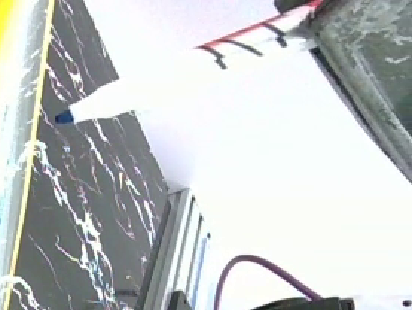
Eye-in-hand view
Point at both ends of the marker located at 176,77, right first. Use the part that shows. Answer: 324,17 and 56,125
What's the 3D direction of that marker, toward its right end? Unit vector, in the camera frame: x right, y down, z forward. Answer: (0.93, -0.29, 0.20)
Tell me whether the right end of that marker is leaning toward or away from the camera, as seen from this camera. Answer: Away from the camera.
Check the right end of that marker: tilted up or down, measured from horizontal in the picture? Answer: Up.
